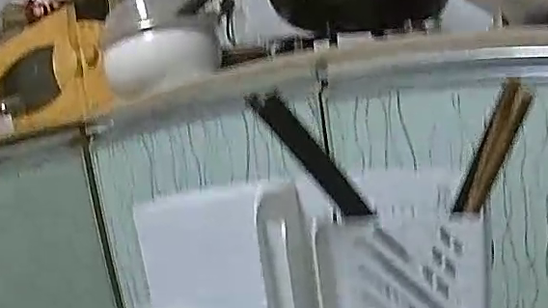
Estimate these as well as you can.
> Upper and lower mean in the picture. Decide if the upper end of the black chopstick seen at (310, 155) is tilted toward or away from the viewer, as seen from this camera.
toward
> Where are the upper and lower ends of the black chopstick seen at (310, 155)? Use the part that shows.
(255, 90) and (364, 221)
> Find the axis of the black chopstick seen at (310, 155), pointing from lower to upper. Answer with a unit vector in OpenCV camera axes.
x=-0.62, y=-0.74, z=-0.25
